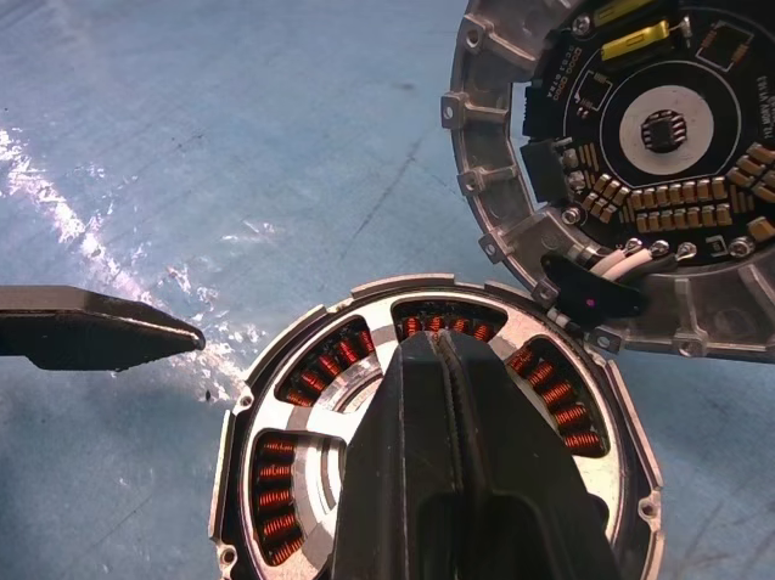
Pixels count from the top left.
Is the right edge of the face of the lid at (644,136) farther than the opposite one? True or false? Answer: false
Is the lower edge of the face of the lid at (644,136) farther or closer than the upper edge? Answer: farther
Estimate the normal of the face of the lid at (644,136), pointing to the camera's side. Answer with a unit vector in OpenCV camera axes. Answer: x=-0.68, y=0.39, z=-0.62
